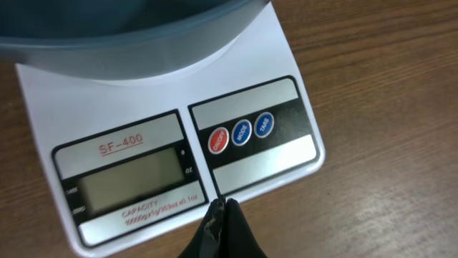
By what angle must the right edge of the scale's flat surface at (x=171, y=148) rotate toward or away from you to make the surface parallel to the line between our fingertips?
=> Turn it 10° toward me
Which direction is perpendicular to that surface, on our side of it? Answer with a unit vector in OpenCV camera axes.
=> x=0.17, y=-0.06, z=-0.98
